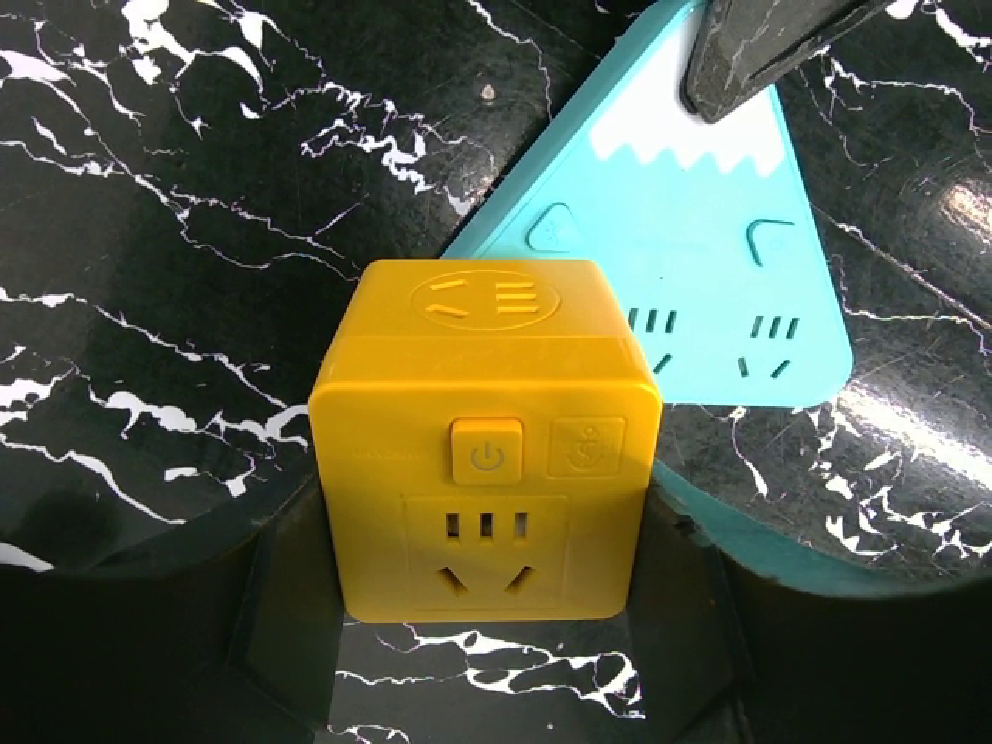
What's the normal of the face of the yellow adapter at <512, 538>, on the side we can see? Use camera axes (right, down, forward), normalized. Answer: (0.03, 0.48, -0.88)
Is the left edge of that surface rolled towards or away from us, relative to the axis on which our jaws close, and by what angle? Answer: Towards by 2 degrees
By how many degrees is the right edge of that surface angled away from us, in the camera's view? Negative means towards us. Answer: 4
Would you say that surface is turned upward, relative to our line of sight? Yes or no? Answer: No
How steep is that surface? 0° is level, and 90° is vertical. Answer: 17 degrees
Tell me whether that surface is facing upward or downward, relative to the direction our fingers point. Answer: Up
